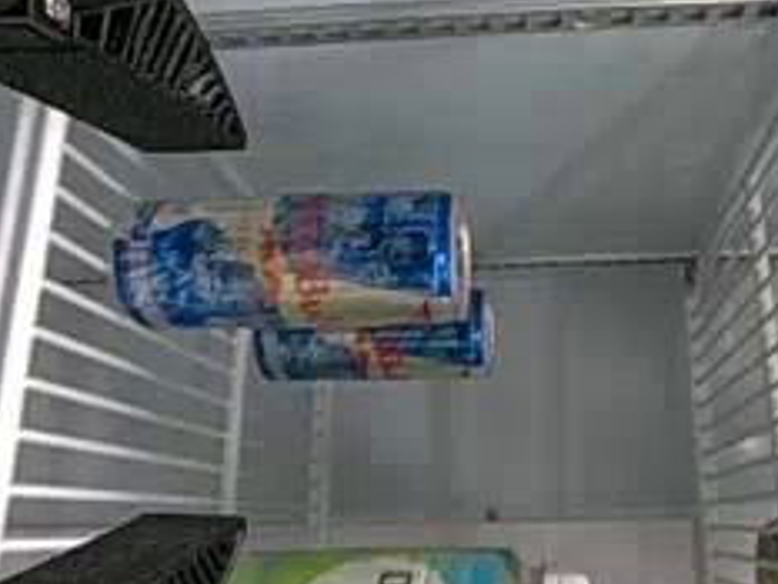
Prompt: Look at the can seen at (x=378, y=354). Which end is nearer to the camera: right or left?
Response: right

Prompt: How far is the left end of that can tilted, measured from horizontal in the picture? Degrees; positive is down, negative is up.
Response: 1

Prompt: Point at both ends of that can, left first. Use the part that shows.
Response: (x=255, y=357) and (x=494, y=351)

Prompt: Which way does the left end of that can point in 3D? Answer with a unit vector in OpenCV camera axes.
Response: (-0.98, 0.03, 0.20)

